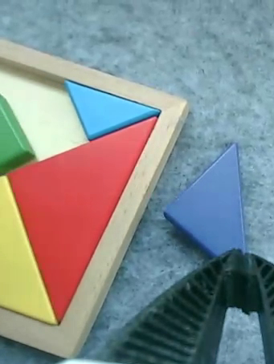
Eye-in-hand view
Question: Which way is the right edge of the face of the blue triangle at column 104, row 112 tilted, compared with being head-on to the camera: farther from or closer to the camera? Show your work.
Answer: Normal (right, down, forward): (-0.24, -0.35, -0.90)
Result: closer

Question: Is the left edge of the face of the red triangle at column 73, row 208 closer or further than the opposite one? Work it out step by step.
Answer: Normal (right, down, forward): (-0.24, -0.32, -0.92)
Result: further

